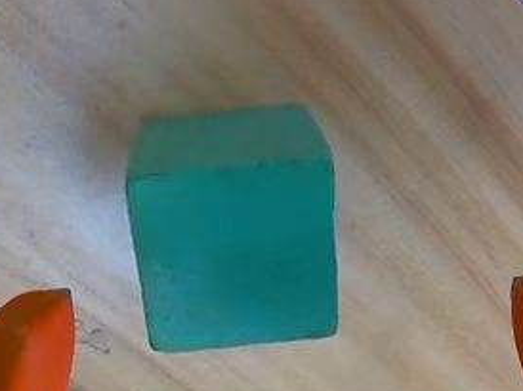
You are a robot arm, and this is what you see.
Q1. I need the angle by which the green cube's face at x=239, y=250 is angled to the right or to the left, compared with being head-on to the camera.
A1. 3° right

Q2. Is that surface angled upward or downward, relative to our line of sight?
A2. down

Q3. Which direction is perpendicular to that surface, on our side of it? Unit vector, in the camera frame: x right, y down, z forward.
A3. (0.08, 0.34, -0.94)

